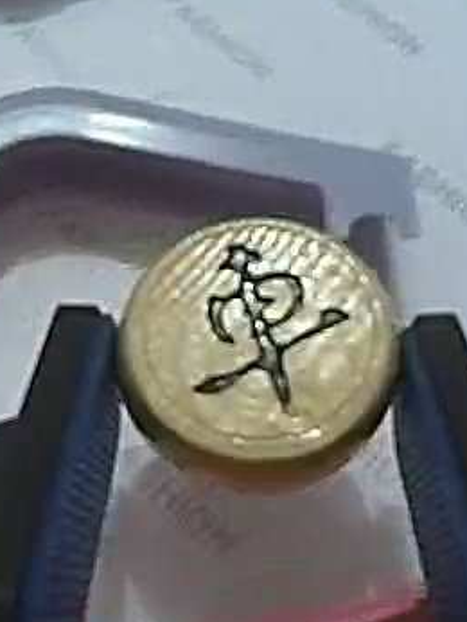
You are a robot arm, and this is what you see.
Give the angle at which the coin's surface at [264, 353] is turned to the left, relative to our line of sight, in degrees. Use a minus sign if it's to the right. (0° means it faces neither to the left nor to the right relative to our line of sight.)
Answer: 0
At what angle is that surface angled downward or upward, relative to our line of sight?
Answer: Upward by 17 degrees
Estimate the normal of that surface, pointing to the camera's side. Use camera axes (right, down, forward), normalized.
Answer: x=-0.02, y=-0.33, z=-0.94
